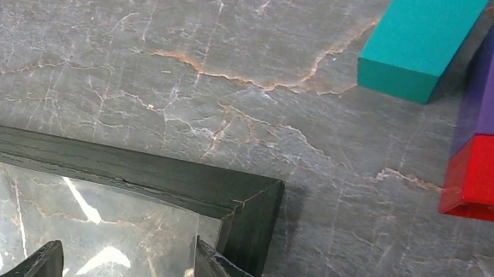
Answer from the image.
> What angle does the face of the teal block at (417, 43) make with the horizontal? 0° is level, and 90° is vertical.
4 deg
